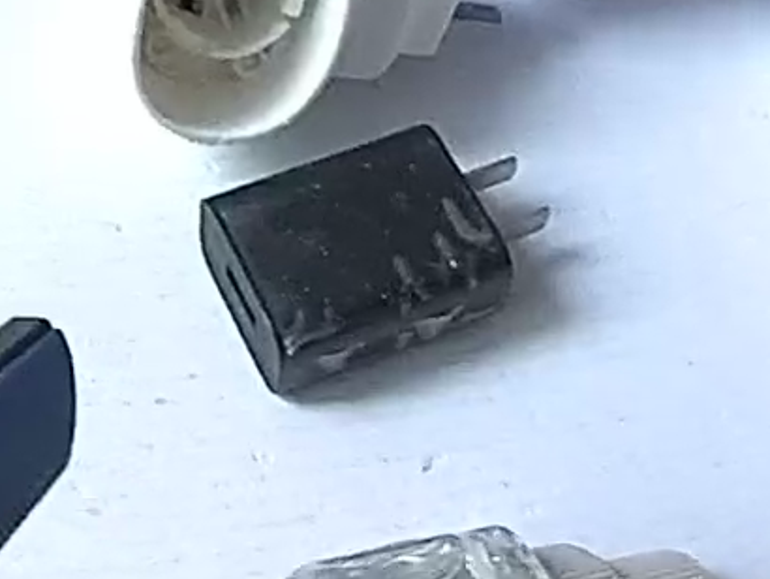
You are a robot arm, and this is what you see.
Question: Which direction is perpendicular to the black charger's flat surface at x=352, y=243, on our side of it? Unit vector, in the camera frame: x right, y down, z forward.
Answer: x=0.11, y=-0.49, z=-0.86

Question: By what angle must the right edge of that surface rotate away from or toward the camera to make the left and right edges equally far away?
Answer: Turn it toward the camera by 6°.

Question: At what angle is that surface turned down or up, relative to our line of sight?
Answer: Up by 32°.

